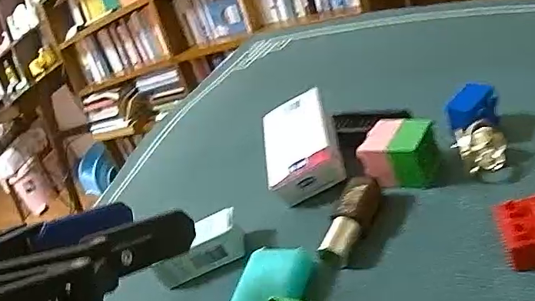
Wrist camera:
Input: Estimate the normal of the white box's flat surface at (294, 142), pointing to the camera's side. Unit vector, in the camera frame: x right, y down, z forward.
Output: (-0.56, -0.55, -0.62)
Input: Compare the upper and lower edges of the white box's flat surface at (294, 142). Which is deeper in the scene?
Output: Upper.
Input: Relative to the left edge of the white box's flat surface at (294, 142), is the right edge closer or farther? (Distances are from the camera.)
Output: Closer.
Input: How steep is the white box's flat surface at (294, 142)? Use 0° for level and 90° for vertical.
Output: 19°.
